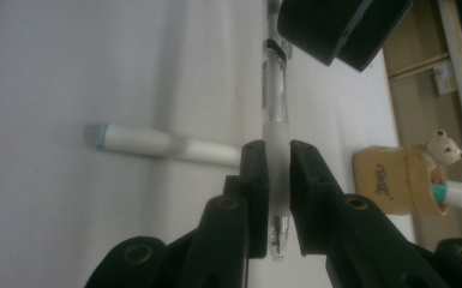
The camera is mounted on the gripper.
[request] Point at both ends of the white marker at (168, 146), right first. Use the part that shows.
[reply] (240, 158) and (83, 133)
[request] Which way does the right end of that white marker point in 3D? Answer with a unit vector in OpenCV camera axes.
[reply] (0.76, 0.15, 0.63)
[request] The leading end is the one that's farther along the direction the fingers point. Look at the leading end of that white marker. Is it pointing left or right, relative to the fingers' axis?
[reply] right
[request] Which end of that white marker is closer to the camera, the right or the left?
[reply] left
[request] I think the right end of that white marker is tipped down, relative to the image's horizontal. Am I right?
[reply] yes
